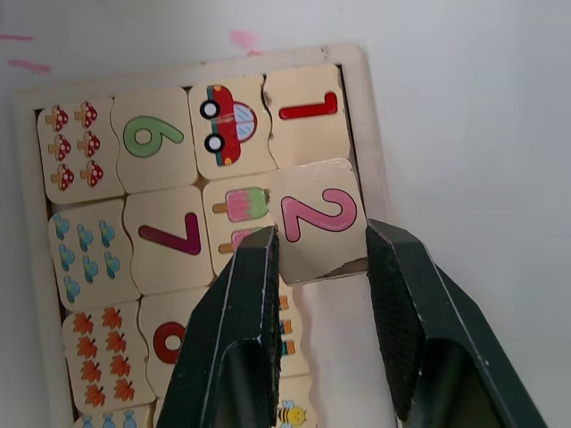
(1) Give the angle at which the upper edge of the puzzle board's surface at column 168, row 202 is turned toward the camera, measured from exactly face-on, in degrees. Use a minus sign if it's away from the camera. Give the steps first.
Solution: Normal (right, down, forward): (0.00, -0.03, -1.00)
Result: -4
